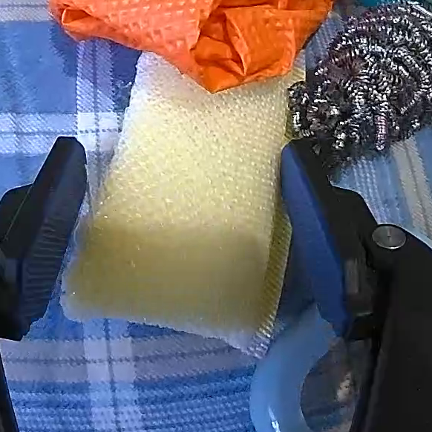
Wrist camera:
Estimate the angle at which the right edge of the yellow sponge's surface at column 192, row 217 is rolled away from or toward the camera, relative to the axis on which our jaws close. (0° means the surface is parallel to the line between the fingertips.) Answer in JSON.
{"direction": "away", "degrees": 10}

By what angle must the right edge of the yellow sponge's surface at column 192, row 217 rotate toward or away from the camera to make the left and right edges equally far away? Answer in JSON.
{"turn": "toward", "degrees": 12}

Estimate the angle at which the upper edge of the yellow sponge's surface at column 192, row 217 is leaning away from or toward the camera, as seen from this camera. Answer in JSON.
{"direction": "away", "degrees": 6}

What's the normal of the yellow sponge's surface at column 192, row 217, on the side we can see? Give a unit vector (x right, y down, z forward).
[0.25, -0.10, -0.96]

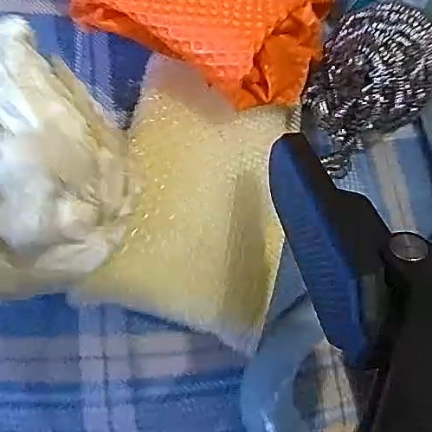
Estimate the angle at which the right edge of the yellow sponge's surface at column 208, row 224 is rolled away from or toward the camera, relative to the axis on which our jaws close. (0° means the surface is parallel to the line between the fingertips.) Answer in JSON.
{"direction": "away", "degrees": 14}

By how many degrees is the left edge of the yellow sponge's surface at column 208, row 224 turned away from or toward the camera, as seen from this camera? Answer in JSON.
{"direction": "toward", "degrees": 23}

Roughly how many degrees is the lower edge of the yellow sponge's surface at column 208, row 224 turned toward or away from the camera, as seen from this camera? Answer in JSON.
{"direction": "toward", "degrees": 12}

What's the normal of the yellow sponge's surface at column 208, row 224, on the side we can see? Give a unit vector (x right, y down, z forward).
[0.40, -0.20, -0.89]

